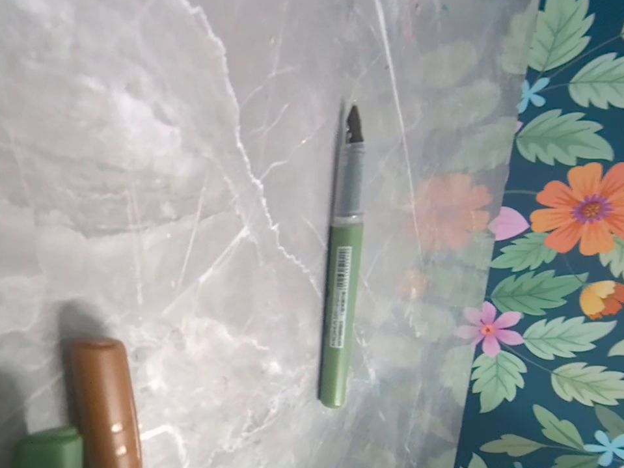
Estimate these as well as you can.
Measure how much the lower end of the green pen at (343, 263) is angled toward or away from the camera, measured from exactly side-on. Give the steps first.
Ends: lower (332, 407); upper (356, 105)
Axis, upper to lower (right, down, forward): [-0.01, 1.00, 0.08]
Result: 9° away from the camera
